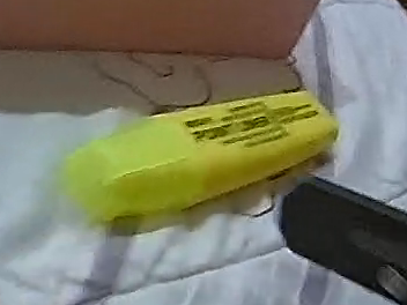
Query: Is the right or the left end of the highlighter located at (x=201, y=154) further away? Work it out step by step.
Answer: Ends: right (x=334, y=115); left (x=64, y=190)
Axis, left to right (right, down, forward): x=0.69, y=-0.18, z=0.71
Result: Right.
